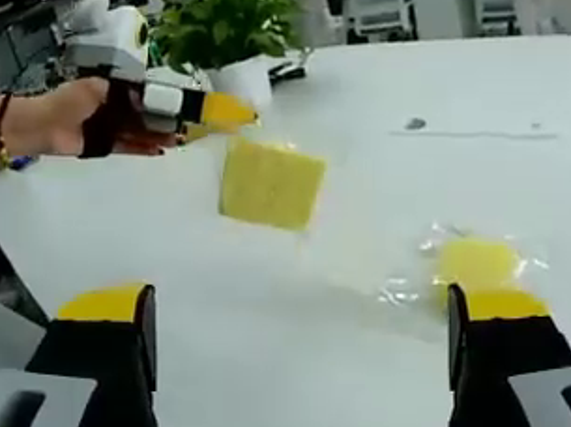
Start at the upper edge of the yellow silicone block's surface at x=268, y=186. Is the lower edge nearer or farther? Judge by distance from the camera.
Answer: farther
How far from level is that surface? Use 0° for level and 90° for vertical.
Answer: 75 deg
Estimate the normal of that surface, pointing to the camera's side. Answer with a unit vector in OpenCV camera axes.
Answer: (0.03, 0.32, -0.95)
